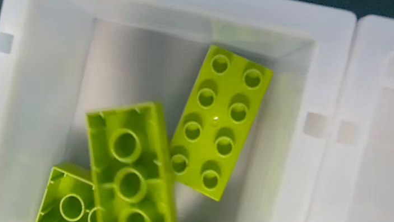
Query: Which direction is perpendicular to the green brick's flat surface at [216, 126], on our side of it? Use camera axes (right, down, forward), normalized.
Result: x=-0.04, y=0.02, z=-1.00
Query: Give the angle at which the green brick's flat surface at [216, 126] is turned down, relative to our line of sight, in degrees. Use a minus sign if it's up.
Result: 3
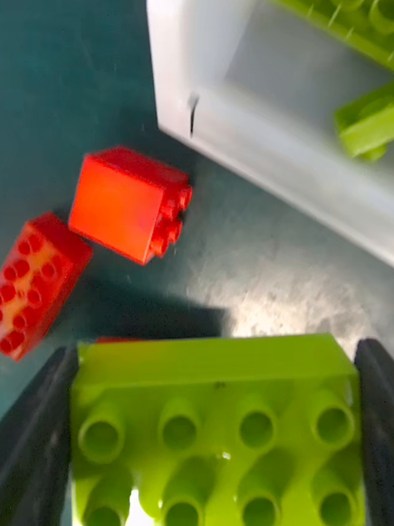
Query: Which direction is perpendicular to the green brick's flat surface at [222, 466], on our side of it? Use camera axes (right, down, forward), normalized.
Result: x=0.04, y=0.23, z=-0.97
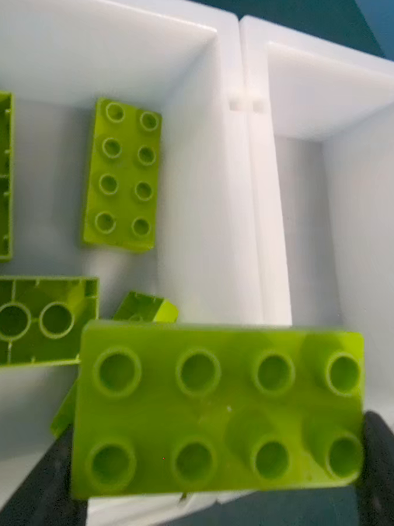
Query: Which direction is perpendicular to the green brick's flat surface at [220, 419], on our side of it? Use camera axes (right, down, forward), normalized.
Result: x=0.13, y=-0.01, z=-0.99
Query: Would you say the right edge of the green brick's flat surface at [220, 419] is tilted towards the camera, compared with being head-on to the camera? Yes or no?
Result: no
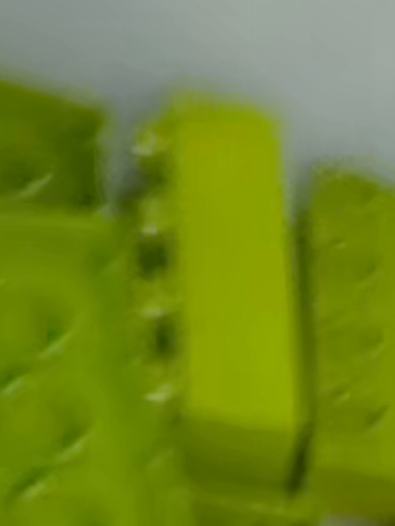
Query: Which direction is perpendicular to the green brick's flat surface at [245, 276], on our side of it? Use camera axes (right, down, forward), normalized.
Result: x=0.19, y=-0.56, z=-0.81
